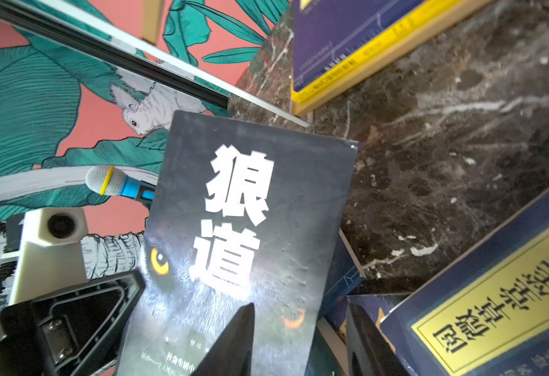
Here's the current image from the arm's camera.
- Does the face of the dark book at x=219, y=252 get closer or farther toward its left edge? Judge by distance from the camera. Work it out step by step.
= Normal (right, down, forward): (-0.38, -0.07, -0.92)
Result: farther
